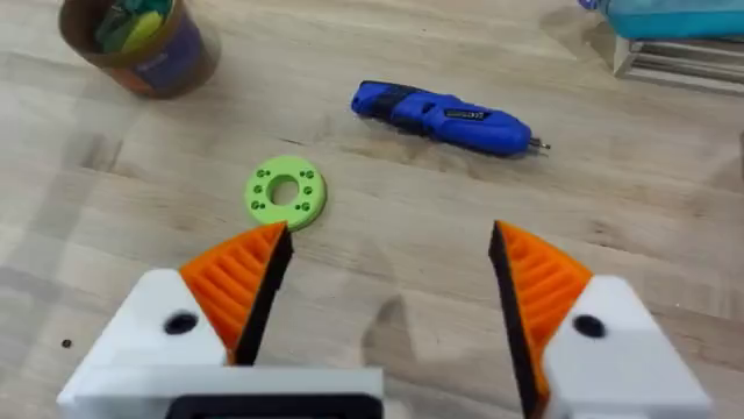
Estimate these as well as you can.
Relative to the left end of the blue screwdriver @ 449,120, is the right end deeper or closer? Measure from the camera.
closer
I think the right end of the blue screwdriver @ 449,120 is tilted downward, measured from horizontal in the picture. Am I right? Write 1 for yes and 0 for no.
1
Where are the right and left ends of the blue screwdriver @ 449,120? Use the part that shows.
549,148 and 354,94
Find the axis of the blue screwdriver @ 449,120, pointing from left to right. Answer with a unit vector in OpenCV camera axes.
[0.92, 0.32, -0.24]
